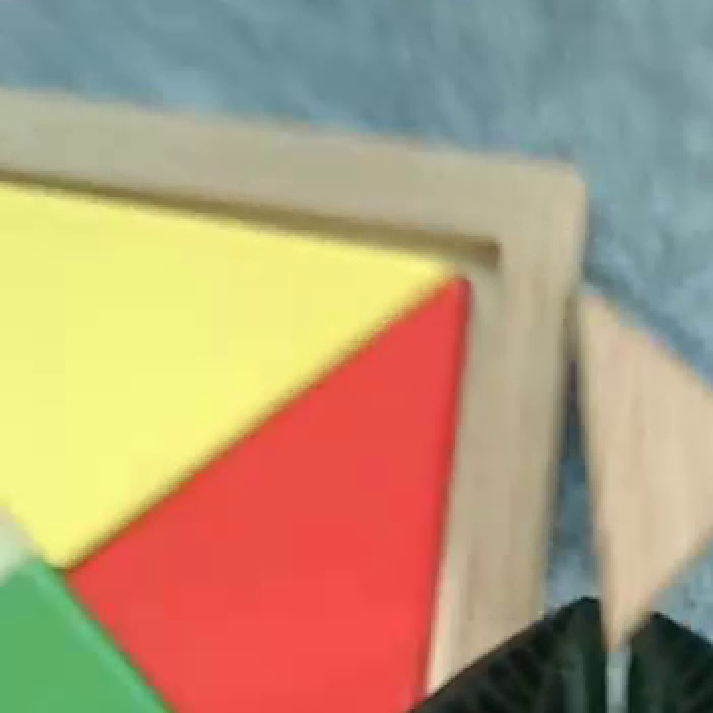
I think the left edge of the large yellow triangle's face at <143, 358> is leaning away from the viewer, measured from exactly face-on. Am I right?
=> Yep
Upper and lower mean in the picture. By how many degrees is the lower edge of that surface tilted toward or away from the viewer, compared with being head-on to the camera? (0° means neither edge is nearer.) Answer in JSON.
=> {"direction": "away", "degrees": 3}
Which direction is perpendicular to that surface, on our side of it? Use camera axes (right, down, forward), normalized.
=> x=-0.33, y=0.04, z=-0.94
